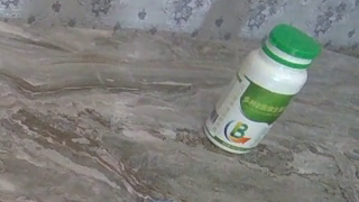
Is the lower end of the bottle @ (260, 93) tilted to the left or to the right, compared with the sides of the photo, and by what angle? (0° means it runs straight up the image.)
35 deg left
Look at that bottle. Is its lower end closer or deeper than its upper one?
deeper
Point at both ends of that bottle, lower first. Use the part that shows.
(222, 148) and (303, 31)
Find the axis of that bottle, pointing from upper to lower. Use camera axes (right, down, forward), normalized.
[-0.41, 0.81, 0.42]
